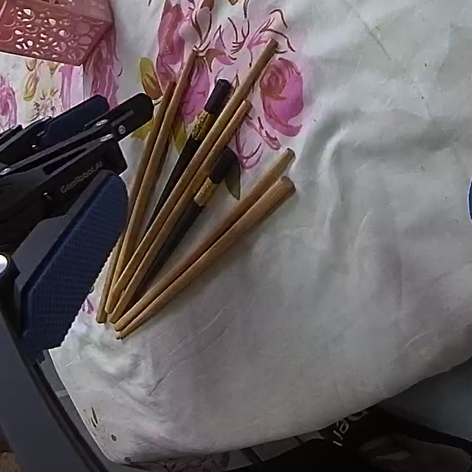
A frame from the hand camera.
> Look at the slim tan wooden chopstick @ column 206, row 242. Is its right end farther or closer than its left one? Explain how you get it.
Ends: right column 294, row 153; left column 116, row 327
Axis, left to right (right, down, forward): (0.55, -0.53, -0.64)
Result: closer
